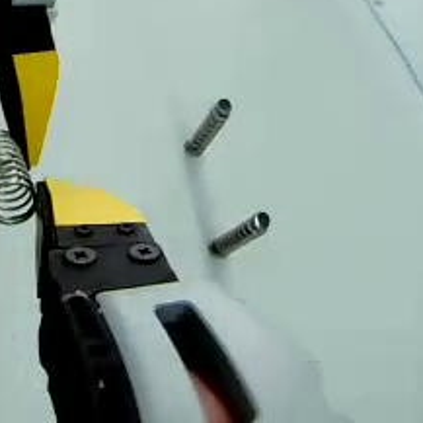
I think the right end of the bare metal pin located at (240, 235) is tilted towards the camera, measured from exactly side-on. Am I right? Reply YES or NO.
YES
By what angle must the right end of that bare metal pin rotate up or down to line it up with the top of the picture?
Turn it 32° down.
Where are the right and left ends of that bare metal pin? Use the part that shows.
(269, 216) and (211, 253)
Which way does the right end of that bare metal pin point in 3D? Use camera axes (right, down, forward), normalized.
(0.44, -0.34, -0.83)
